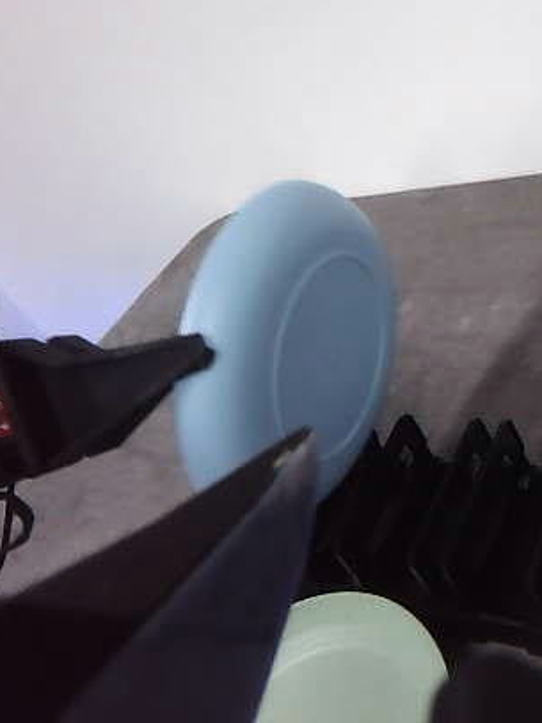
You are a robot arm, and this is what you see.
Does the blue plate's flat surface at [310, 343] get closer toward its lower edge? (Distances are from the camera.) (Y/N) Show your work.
Normal (right, down, forward): (0.76, 0.17, -0.63)
Result: N
